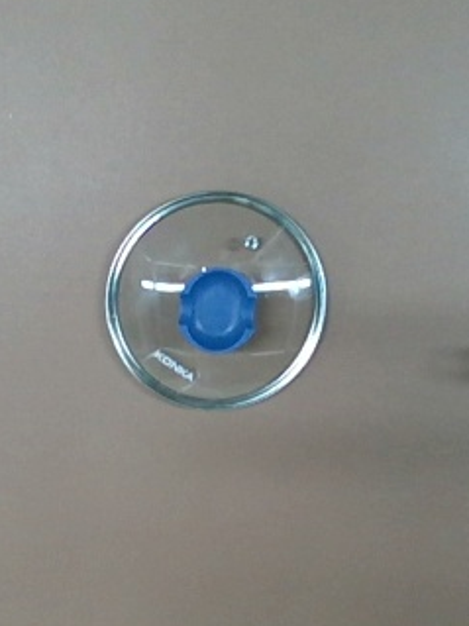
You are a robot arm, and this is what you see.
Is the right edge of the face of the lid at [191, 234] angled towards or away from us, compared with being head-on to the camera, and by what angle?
1 degree away from us

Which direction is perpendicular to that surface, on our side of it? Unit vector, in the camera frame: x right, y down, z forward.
[0.08, 0.11, -0.99]

